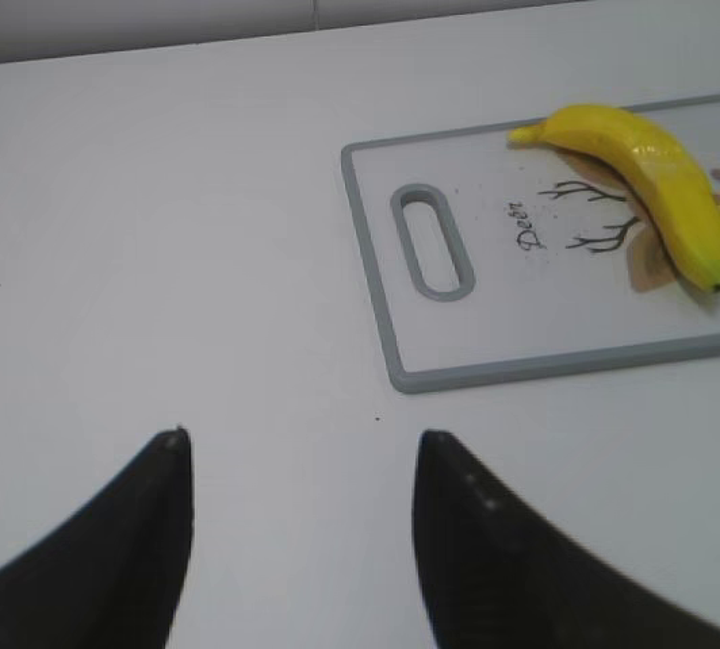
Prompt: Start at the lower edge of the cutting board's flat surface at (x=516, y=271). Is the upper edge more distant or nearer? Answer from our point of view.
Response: more distant

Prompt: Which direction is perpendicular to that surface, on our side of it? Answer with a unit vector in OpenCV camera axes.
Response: x=-0.01, y=-0.60, z=-0.80

